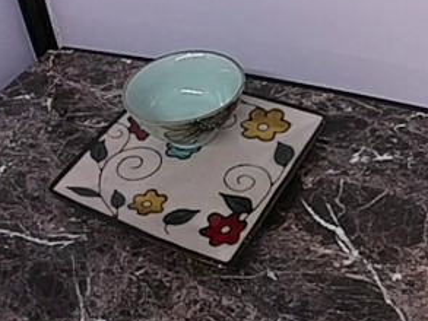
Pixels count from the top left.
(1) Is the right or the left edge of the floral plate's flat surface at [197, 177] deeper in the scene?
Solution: left
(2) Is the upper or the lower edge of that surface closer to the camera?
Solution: lower
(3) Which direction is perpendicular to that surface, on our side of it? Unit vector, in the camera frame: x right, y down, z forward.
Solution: x=-0.14, y=-0.74, z=-0.66
